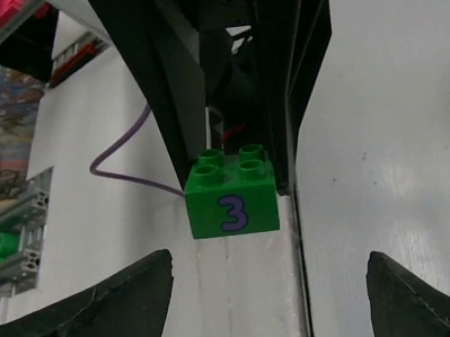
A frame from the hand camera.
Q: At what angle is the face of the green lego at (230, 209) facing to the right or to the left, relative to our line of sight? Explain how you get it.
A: Normal (right, down, forward): [-0.04, 0.45, -0.89]
Result: 2° left
